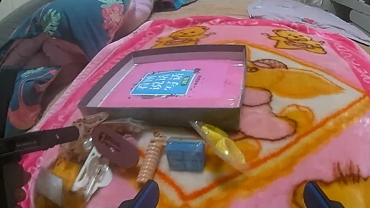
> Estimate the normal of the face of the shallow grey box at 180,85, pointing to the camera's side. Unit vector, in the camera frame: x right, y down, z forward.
[-0.19, -0.77, -0.60]
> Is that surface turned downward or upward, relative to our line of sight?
up
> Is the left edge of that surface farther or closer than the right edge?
farther
